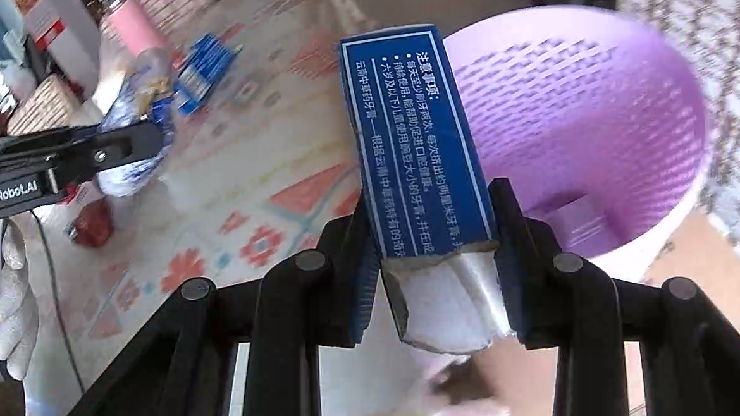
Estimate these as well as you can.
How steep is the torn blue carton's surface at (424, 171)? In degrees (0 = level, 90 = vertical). 21 degrees
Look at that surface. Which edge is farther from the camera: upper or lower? Upper
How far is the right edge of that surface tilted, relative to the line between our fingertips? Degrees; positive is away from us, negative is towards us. -1
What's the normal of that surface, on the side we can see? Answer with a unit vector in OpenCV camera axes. [-0.17, -0.30, -0.94]
